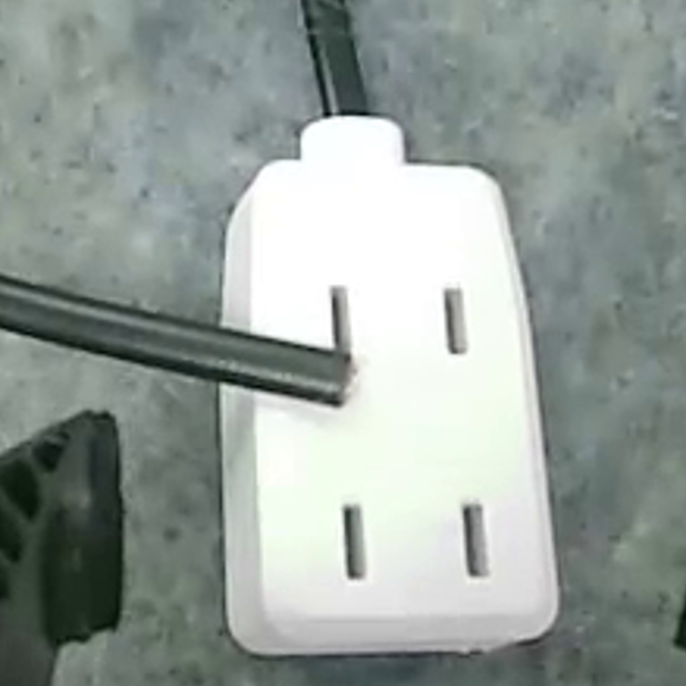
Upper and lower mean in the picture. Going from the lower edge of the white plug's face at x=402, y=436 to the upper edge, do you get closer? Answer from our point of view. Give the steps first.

Normal (right, down, forward): (0.16, -0.23, -0.96)
Result: no

